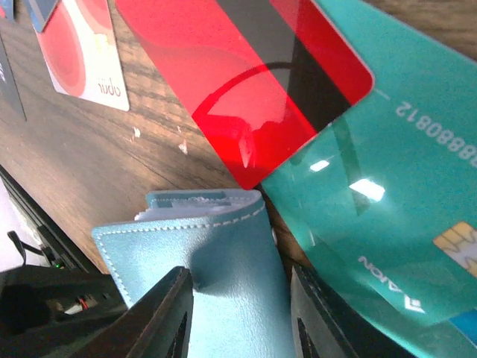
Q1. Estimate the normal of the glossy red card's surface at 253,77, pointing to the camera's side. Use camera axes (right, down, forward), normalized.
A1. (-0.66, 0.38, -0.65)

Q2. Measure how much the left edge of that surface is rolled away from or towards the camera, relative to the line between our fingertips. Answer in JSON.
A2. {"direction": "away", "degrees": 41}

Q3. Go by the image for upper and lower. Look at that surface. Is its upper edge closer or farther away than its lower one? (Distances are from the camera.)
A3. closer

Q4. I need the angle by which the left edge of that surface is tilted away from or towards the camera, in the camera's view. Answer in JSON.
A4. {"direction": "away", "degrees": 39}

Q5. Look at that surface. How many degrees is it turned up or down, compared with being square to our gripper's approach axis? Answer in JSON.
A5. {"direction": "down", "degrees": 5}

